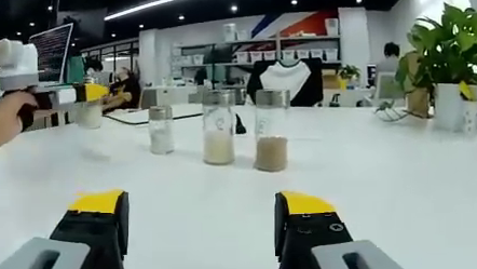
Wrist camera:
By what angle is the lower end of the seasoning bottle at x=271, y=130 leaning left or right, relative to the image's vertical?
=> Left by 2°
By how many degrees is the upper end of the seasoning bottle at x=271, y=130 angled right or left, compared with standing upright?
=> 0°
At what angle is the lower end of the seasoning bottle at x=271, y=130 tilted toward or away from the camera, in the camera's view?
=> Away from the camera by 13°
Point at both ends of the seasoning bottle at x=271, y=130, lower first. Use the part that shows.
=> x=269, y=171 and x=272, y=90
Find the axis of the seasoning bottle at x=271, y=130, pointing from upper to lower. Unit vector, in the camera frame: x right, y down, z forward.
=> [-0.01, 0.97, 0.23]
